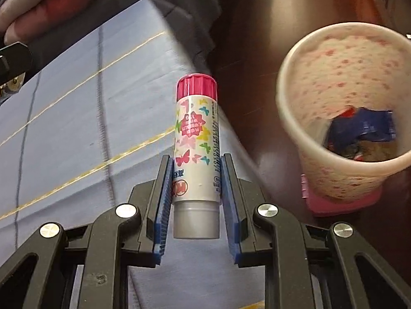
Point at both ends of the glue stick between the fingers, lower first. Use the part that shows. column 196, row 239 and column 197, row 73
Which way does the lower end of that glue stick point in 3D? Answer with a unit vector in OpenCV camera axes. x=0.01, y=0.94, z=-0.34
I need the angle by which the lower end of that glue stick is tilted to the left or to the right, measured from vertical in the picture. 0 degrees
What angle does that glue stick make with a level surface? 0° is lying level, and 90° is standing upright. 6 degrees
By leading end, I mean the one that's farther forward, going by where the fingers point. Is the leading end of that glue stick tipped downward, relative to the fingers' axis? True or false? false
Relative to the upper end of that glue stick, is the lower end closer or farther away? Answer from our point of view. closer
